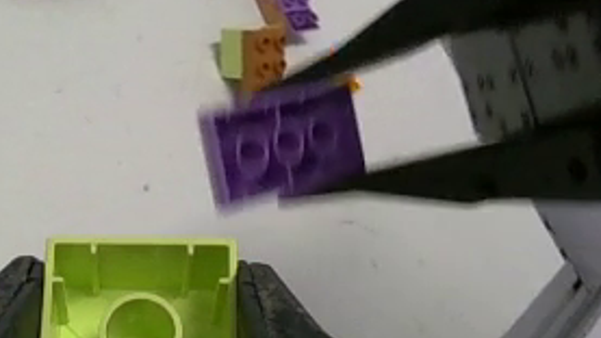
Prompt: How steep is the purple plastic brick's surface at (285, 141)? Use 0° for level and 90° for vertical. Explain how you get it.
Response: Normal (right, down, forward): [0.65, -0.06, -0.76]
Up: [0.68, -0.36, -0.64]
Result: 18°

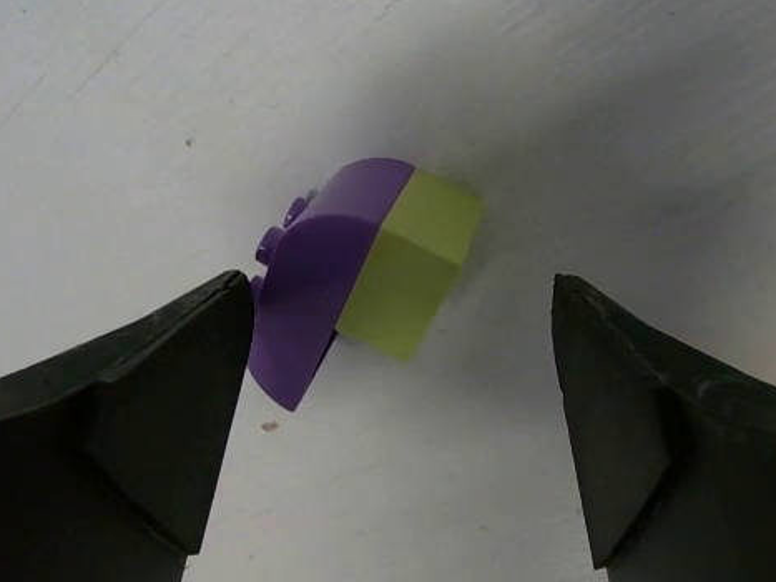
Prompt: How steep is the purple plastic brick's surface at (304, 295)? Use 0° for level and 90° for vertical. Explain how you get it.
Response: Normal (right, down, forward): [-0.28, 0.54, -0.80]
Up: [-0.27, 0.55, -0.79]
Result: 1°

